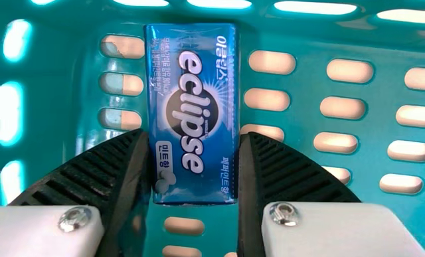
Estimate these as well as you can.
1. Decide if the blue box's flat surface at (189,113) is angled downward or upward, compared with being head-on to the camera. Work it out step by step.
Normal (right, down, forward): x=-0.02, y=0.22, z=-0.98
Result: Downward.
